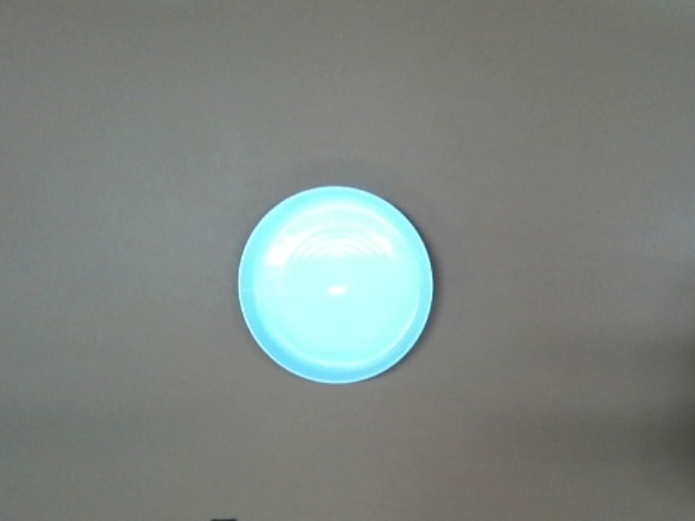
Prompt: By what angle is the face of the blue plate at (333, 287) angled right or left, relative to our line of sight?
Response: 13 degrees left.

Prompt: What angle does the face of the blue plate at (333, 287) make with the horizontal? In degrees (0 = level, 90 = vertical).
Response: 2 degrees.

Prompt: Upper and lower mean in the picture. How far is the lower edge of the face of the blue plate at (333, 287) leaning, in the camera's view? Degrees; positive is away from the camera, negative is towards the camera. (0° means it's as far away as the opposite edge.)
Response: 3

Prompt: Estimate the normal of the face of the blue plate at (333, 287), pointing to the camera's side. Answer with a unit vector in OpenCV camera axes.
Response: [-0.20, 0.00, -0.98]

